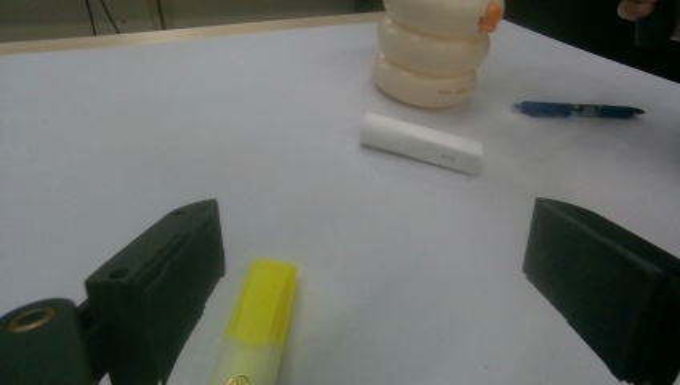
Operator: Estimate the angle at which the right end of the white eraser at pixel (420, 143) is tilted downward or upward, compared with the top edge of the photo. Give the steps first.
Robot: Ends: right (481, 161); left (362, 127)
Result: 16 degrees downward
